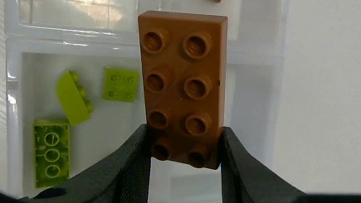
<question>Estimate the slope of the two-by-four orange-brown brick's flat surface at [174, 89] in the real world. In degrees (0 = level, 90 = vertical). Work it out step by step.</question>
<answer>Normal (right, down, forward): [-0.24, 0.46, -0.86]
Up: [0.32, 0.20, -0.93]
Result: 36 degrees</answer>
